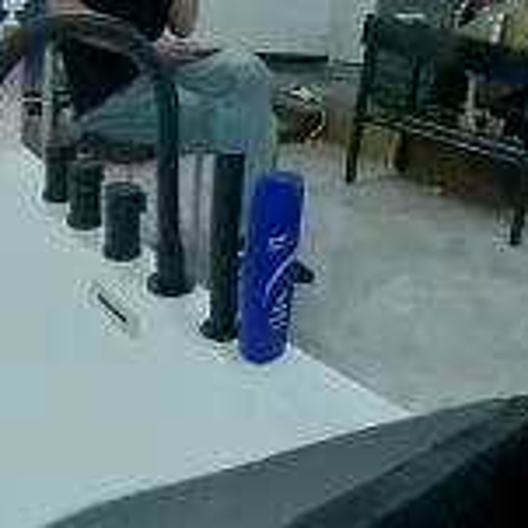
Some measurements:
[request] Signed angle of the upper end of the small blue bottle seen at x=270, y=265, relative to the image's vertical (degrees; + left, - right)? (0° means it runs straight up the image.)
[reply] -6
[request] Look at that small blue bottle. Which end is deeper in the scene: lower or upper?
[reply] the lower end
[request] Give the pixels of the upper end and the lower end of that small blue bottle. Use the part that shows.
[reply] x=282, y=171 and x=262, y=362
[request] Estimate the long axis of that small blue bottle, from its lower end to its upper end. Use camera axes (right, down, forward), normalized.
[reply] (0.09, -0.87, -0.49)
